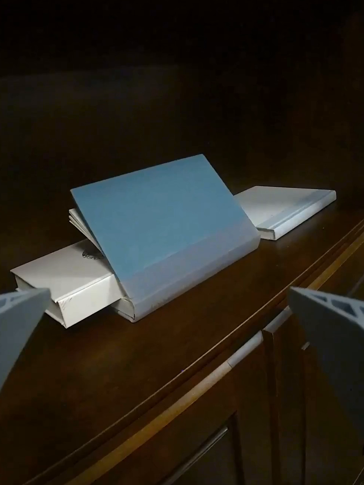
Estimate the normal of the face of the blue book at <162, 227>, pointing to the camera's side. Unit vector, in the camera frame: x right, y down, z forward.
[0.45, -0.45, -0.77]
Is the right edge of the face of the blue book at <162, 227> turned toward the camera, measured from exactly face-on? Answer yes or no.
no
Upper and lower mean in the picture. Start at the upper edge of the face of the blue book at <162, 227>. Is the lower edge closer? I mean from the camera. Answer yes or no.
yes
